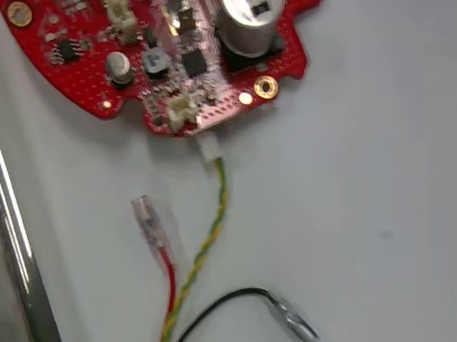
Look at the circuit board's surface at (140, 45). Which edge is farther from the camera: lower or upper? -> the upper edge
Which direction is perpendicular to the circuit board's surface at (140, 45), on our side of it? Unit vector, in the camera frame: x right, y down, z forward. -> x=0.05, y=-0.25, z=-0.97
